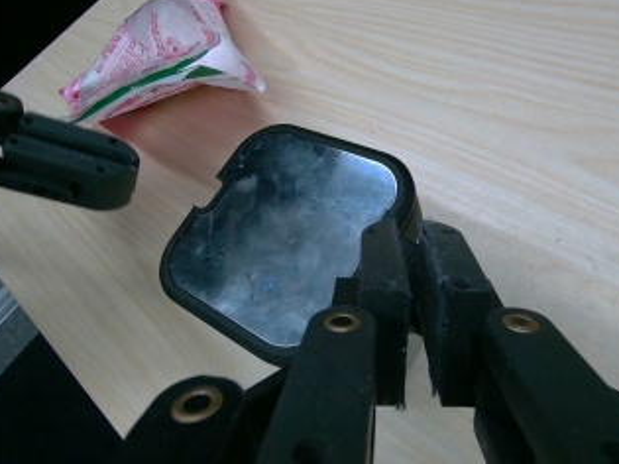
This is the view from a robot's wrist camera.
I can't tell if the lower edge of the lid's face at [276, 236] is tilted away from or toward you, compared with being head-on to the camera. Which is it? toward
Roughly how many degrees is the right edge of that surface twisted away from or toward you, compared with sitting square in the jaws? toward by 14°
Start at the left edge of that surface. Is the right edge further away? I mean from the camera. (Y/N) N
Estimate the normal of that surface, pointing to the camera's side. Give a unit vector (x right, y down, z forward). x=-0.36, y=-0.42, z=-0.83
